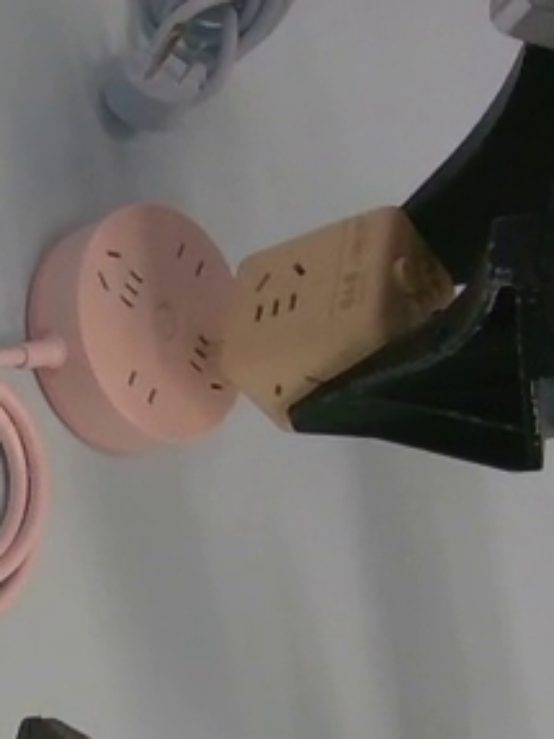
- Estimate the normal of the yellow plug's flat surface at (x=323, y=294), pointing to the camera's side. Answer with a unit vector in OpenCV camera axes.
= x=-0.50, y=-0.48, z=-0.72
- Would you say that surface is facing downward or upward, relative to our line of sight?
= up
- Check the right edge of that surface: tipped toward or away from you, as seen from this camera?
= toward
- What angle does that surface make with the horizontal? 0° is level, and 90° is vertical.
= 84 degrees
